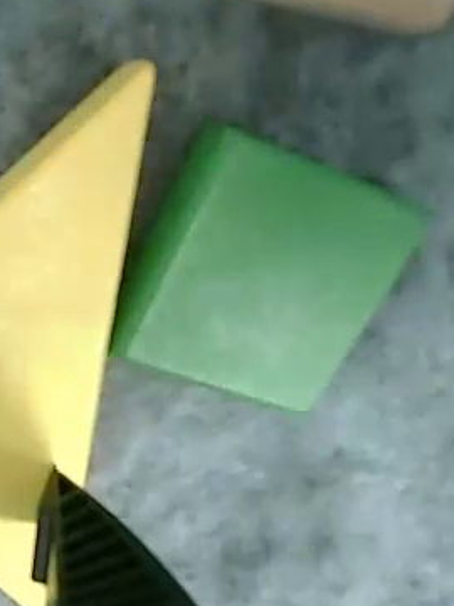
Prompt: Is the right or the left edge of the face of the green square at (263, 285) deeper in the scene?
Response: Right

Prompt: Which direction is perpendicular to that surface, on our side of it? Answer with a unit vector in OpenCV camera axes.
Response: x=0.45, y=0.30, z=-0.84

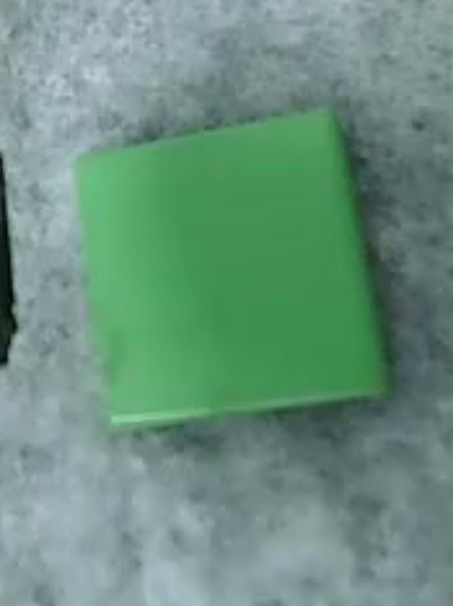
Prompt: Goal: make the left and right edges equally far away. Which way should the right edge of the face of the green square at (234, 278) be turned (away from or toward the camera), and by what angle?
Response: Turn it away from the camera by 12°

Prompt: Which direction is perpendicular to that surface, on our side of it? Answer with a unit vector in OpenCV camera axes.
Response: x=-0.22, y=0.00, z=-0.98

